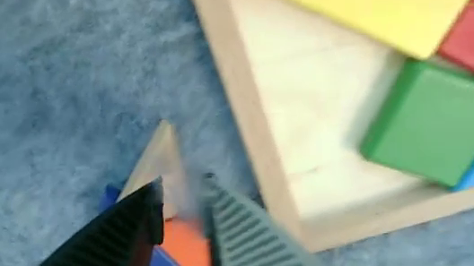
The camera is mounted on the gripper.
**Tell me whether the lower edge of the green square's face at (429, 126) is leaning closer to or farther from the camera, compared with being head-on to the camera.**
farther from the camera

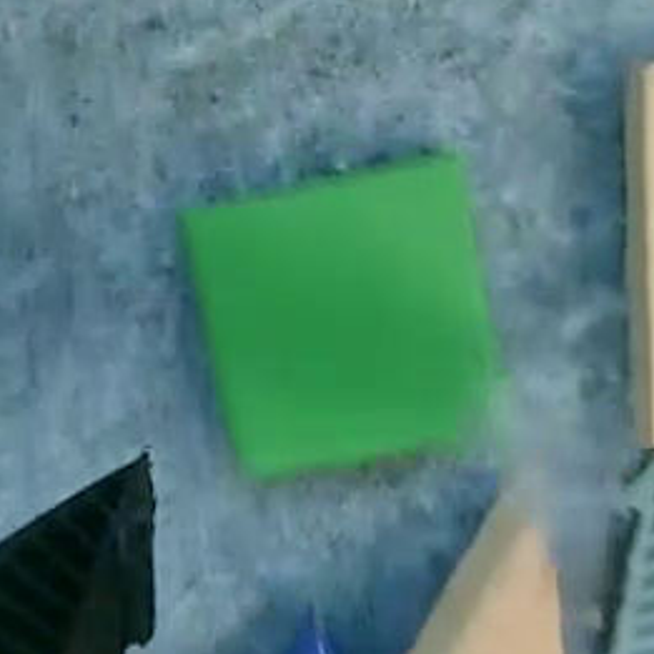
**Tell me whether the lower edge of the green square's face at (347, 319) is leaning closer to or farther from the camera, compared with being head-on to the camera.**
farther from the camera

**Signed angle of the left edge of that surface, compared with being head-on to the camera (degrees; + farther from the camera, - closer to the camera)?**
-3

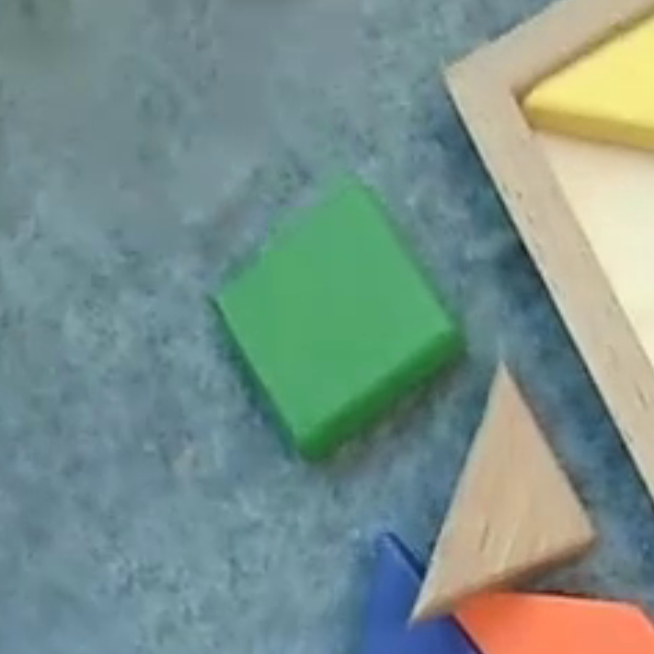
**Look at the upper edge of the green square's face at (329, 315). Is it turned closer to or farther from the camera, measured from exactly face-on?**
farther from the camera

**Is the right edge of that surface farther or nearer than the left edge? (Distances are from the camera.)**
nearer

